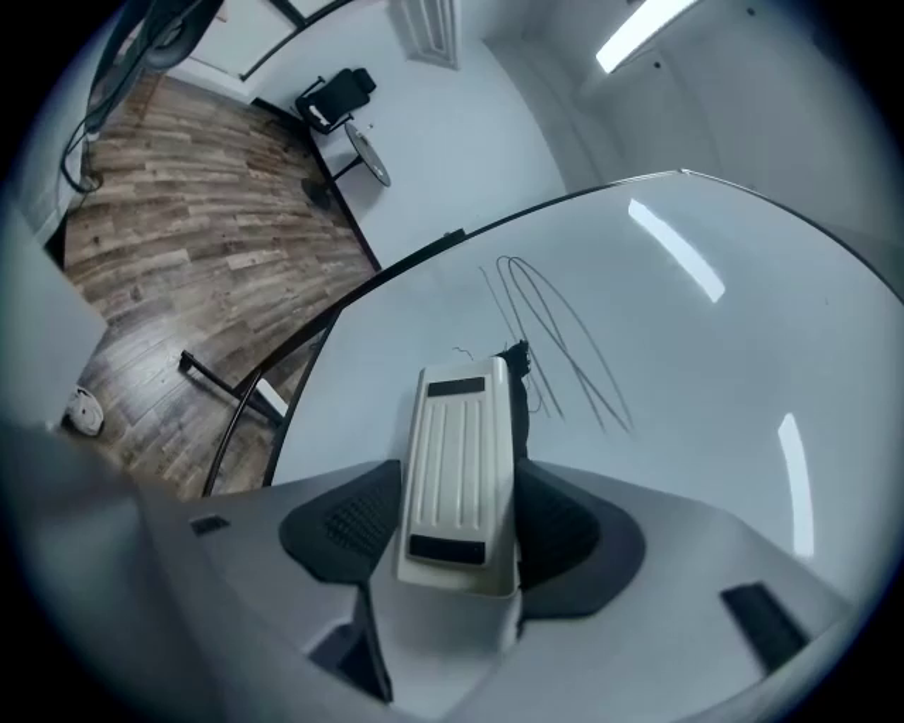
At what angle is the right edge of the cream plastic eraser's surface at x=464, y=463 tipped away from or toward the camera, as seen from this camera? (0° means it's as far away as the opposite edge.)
11° toward.
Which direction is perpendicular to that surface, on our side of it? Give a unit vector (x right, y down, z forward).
(-0.24, -0.53, -0.81)
